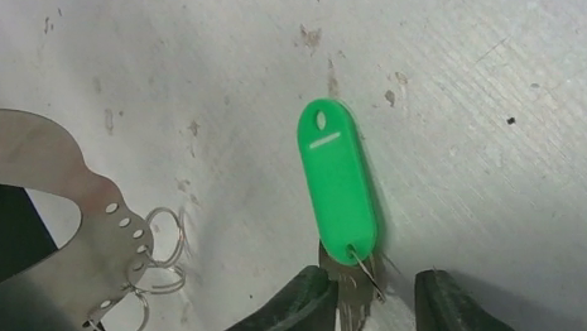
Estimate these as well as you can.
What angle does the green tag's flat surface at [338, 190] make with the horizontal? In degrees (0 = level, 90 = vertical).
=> 9°
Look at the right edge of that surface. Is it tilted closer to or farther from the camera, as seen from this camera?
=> Closer
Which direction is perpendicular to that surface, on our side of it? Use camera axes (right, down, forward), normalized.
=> [-0.62, 0.09, -0.78]
